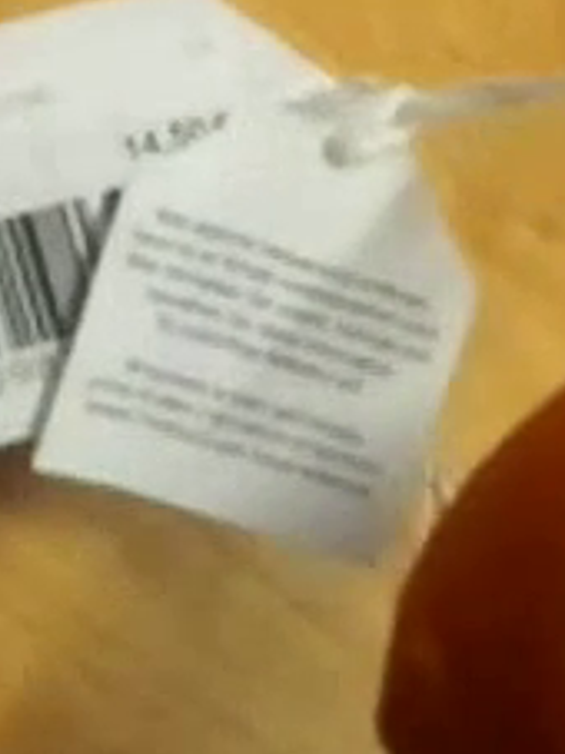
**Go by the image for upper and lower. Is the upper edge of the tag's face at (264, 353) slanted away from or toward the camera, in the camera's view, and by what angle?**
0 deg

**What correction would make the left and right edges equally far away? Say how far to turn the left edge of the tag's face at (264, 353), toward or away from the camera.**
turn it away from the camera by 37 deg

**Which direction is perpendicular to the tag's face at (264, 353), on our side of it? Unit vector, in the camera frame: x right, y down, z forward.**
x=0.61, y=0.01, z=-0.80

